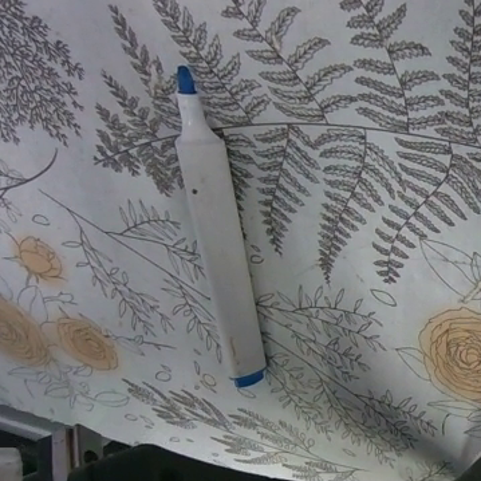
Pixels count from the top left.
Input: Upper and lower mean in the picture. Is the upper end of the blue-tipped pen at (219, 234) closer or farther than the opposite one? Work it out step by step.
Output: Ends: upper (183, 66); lower (251, 385)
Axis, lower to upper (right, down, forward): x=-0.12, y=-0.88, z=-0.45
Result: closer
